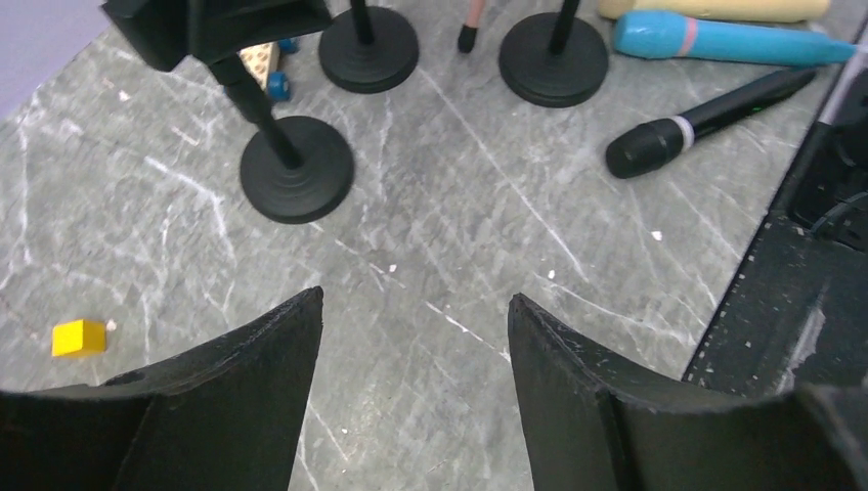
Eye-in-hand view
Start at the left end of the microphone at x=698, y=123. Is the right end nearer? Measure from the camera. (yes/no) no
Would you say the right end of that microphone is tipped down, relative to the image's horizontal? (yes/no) no
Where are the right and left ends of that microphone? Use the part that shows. x=816, y=66 and x=607, y=167
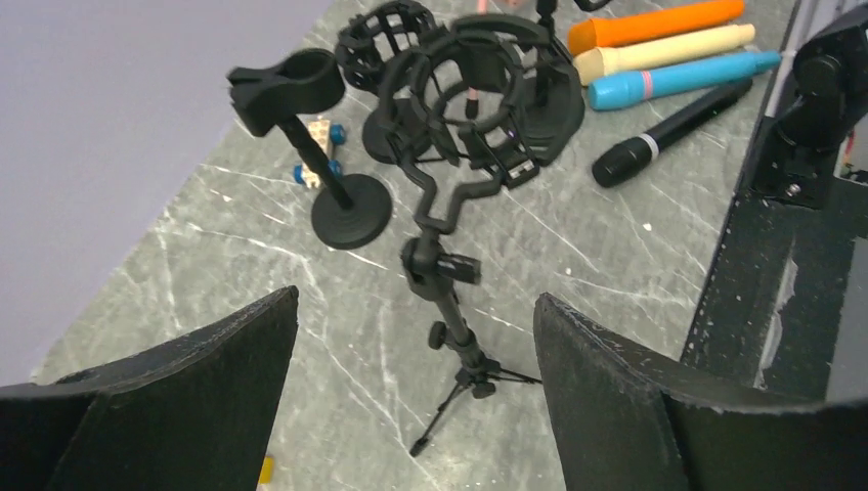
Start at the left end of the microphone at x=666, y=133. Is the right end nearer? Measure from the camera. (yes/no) no
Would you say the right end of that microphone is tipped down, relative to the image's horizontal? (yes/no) no
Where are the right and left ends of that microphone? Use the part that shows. x=751, y=78 and x=595, y=180
